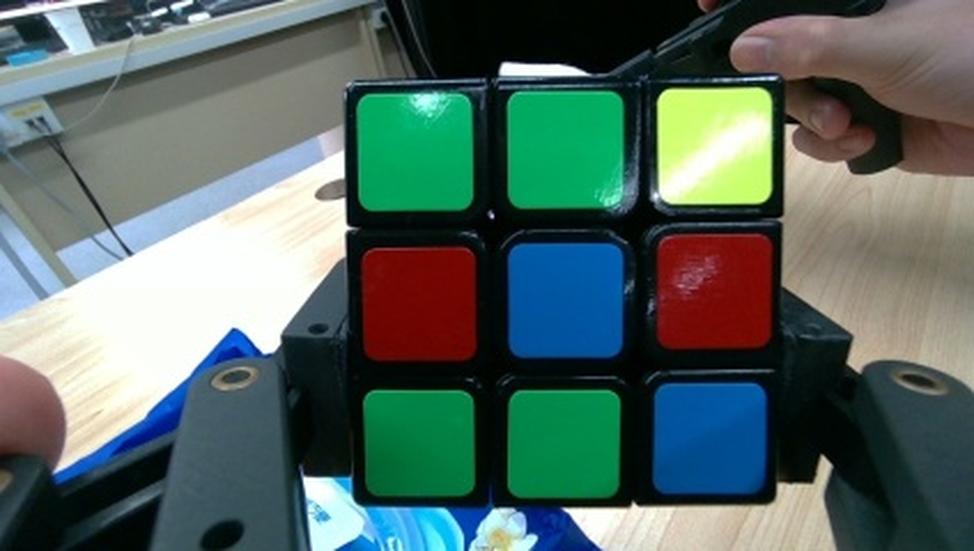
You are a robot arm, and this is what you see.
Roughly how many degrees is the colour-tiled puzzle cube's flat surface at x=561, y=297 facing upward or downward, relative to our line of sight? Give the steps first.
Normal (right, down, forward): [-0.05, 0.08, -1.00]
Result: Downward by 7 degrees.
